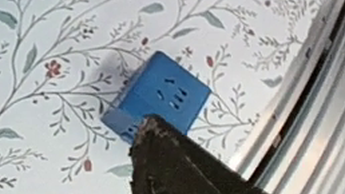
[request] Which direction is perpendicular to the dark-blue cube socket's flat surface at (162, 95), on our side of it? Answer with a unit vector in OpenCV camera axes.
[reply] x=0.37, y=-0.22, z=-0.90
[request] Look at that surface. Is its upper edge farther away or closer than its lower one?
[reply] farther away
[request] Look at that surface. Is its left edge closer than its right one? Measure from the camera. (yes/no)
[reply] yes
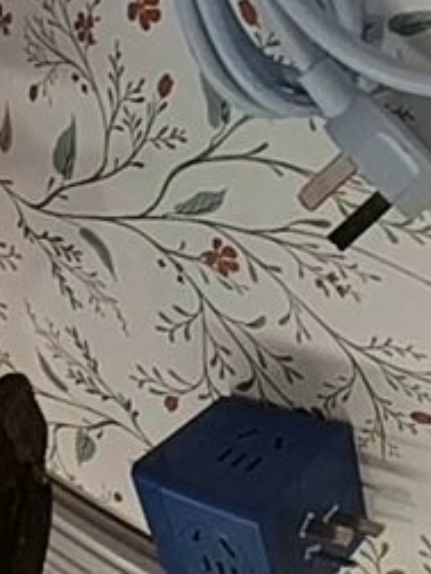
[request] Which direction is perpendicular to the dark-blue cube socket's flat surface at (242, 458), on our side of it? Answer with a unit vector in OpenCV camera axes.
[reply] x=-0.16, y=-0.88, z=-0.44
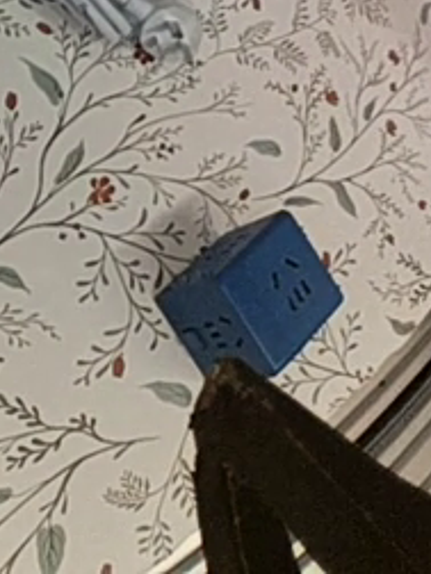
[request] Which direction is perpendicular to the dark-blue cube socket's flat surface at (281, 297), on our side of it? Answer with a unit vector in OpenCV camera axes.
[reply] x=0.55, y=-0.15, z=-0.82
